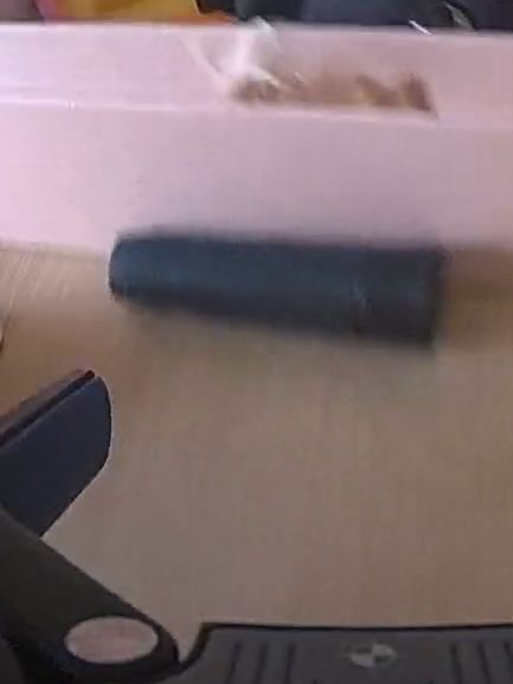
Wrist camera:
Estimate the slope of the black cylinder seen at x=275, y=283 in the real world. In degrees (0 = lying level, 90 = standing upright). 4°.
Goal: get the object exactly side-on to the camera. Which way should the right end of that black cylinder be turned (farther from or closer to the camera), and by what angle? Turn it 20° farther from the camera.
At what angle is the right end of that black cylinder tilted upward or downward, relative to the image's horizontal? 6° down.
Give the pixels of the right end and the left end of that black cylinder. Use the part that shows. x=442, y=298 and x=110, y=265
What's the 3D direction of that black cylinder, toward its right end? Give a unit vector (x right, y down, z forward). x=0.93, y=0.11, z=-0.34
